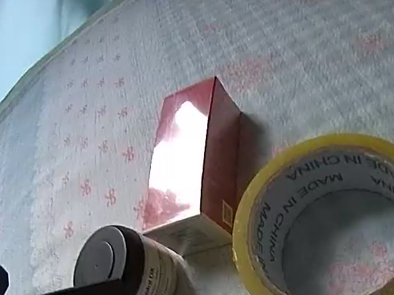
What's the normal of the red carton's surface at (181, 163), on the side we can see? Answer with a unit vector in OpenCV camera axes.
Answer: (-0.51, -0.54, -0.66)
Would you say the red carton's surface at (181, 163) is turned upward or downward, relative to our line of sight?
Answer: up
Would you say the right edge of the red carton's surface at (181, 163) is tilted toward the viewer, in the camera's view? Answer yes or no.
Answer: yes
